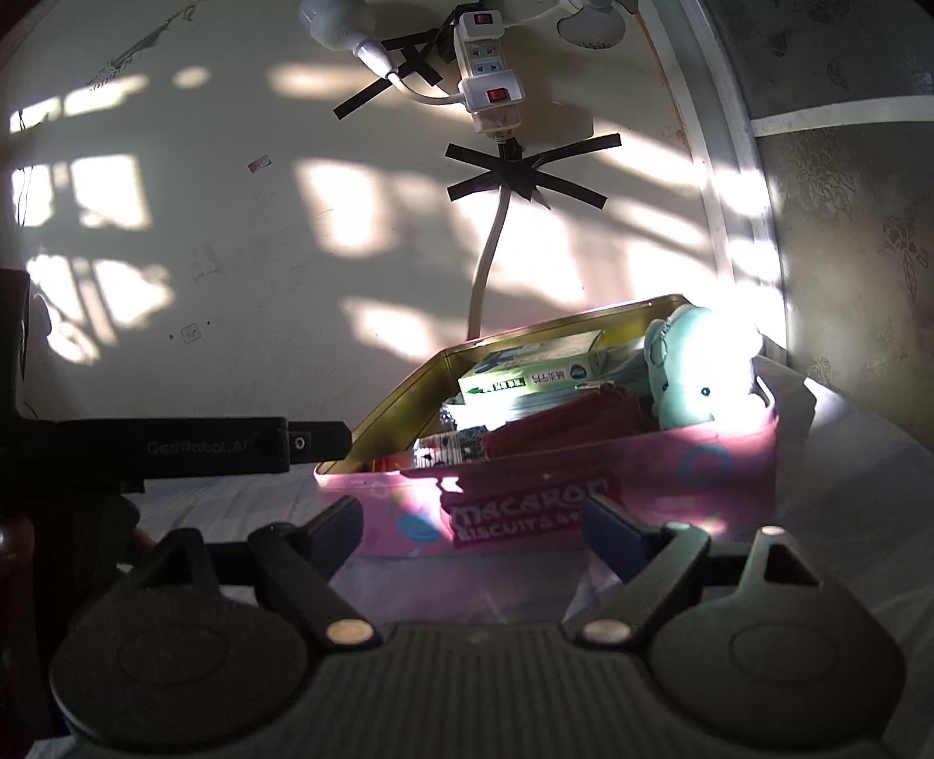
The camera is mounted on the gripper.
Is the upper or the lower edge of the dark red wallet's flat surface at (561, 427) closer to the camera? lower
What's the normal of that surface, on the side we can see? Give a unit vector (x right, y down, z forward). [-0.16, -0.32, -0.93]
